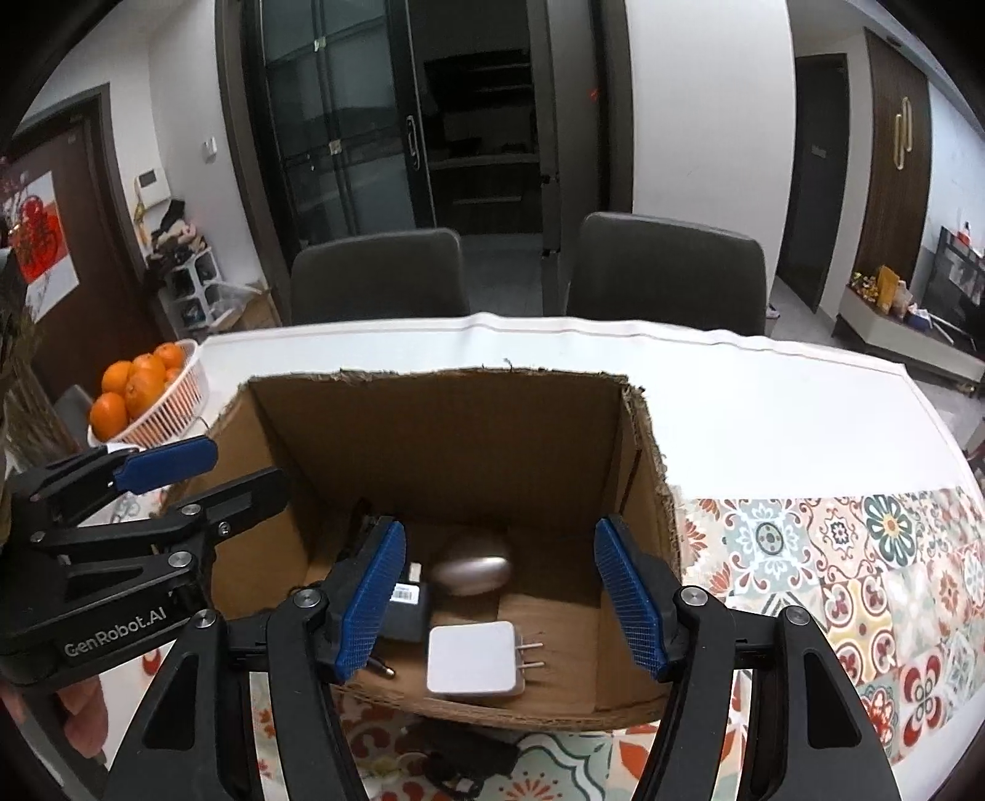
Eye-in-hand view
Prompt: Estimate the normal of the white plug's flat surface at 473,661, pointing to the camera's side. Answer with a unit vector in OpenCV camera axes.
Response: [-0.18, -0.75, -0.64]

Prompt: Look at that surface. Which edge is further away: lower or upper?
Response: The upper edge.

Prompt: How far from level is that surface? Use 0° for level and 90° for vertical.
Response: 5 deg.

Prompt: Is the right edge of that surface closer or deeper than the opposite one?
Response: Closer.

